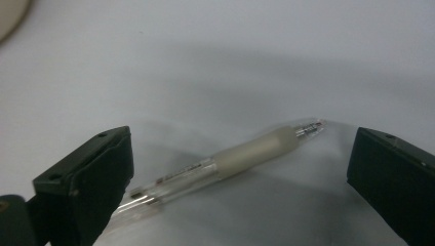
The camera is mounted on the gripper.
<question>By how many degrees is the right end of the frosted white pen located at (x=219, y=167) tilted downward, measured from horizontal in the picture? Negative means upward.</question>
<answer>-23</answer>
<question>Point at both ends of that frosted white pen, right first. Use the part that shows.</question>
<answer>(x=325, y=123) and (x=105, y=214)</answer>
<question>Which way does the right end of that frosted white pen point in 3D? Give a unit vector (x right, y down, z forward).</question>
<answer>[0.92, -0.39, -0.05]</answer>
